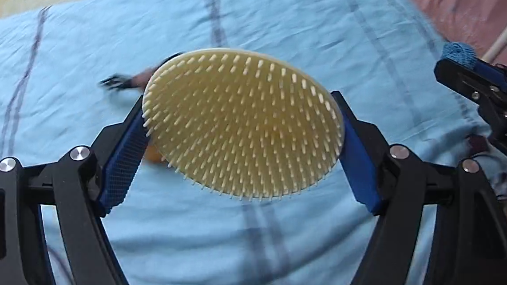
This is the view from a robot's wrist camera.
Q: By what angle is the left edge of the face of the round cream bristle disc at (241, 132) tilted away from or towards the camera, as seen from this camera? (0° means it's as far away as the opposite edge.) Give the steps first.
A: Normal (right, down, forward): [-0.08, 0.47, -0.88]
Result: Away from the camera by 8 degrees.
